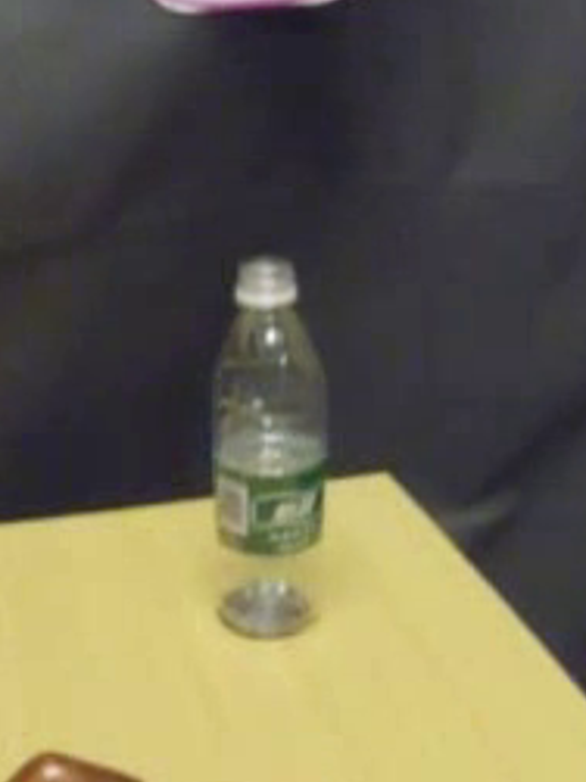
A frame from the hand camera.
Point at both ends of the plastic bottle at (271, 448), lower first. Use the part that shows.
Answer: (269, 637) and (262, 259)
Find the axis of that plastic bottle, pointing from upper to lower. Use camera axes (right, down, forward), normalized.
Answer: [0.02, 0.98, 0.21]
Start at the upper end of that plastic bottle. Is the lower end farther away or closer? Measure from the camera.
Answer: Farther away.
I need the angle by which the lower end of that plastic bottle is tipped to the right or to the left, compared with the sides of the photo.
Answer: Right by 1°.
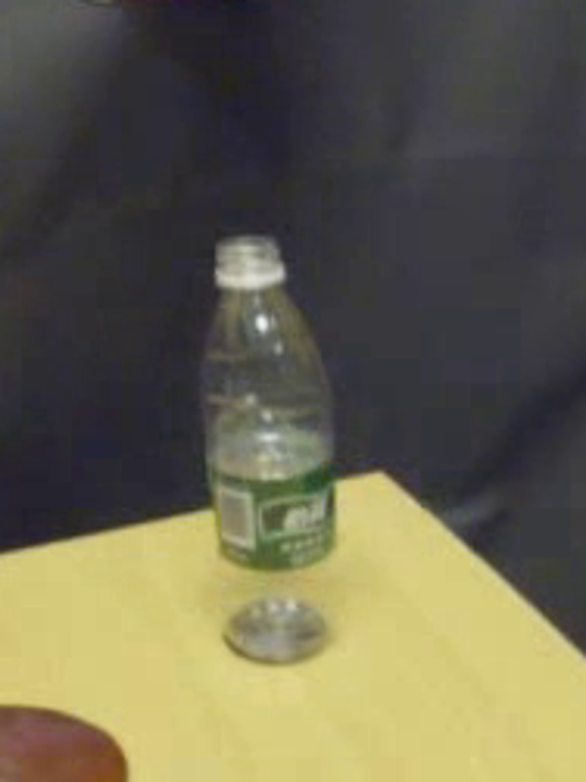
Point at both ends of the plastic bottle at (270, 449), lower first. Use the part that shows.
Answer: (278, 662) and (241, 237)
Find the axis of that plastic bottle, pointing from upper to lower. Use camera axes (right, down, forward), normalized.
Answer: [0.07, 0.98, 0.19]
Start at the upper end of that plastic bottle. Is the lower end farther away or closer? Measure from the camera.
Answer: Farther away.
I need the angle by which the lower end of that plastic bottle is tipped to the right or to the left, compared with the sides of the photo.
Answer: Right by 5°.
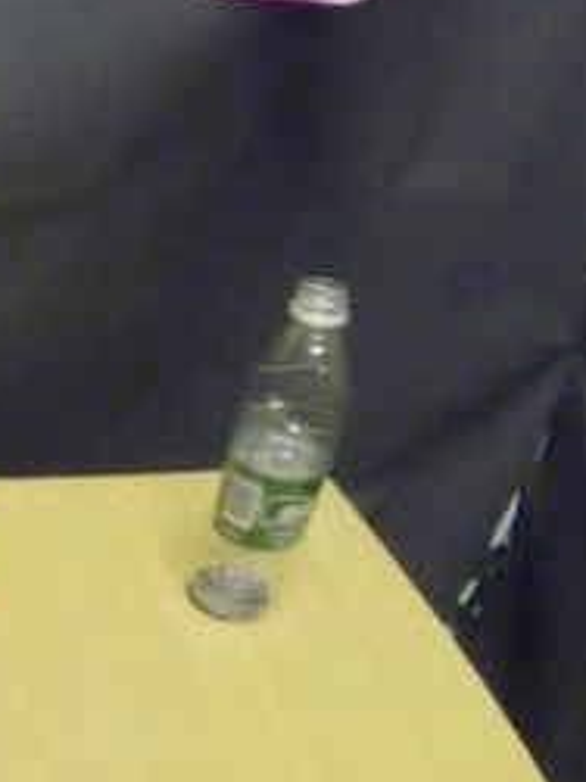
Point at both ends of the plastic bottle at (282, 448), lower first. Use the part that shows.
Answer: (218, 615) and (328, 278)
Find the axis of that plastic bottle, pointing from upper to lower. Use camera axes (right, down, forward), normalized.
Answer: [-0.25, 0.94, 0.23]
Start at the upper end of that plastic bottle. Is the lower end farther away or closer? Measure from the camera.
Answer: Farther away.
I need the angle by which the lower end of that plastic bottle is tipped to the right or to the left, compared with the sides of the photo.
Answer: Left by 18°.
